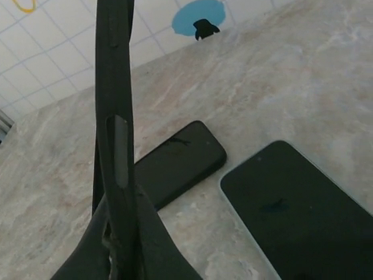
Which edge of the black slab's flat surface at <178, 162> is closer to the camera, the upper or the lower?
the lower edge

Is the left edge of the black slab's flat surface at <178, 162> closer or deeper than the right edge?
deeper

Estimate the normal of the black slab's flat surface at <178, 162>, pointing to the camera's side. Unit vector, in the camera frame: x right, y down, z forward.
[-0.48, -0.59, -0.65]

